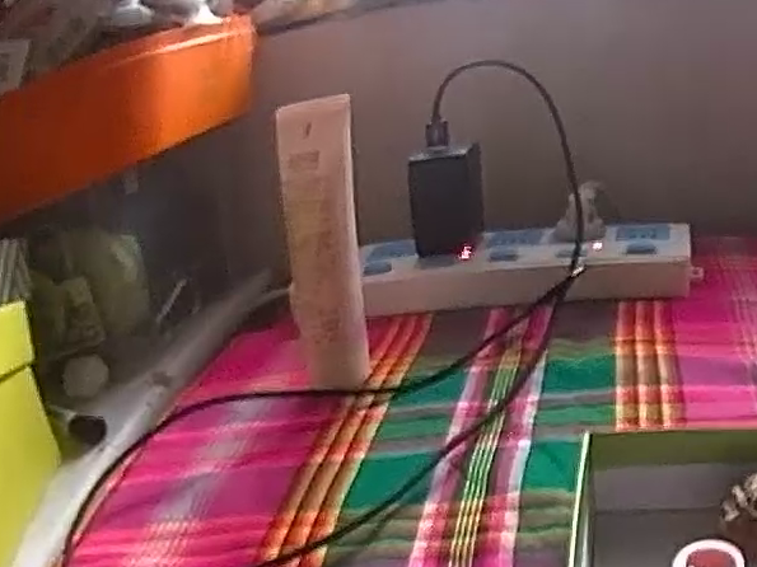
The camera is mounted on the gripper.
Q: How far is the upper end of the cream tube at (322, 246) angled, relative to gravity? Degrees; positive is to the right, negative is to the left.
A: 2
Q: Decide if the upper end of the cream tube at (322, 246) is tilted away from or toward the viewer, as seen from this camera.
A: toward
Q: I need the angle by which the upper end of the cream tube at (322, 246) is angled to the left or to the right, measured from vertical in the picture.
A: 6° left
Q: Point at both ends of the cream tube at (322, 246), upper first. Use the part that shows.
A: (313, 98) and (342, 393)
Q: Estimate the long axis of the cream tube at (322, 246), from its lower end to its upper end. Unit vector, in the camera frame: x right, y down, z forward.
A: (-0.15, -0.97, -0.21)
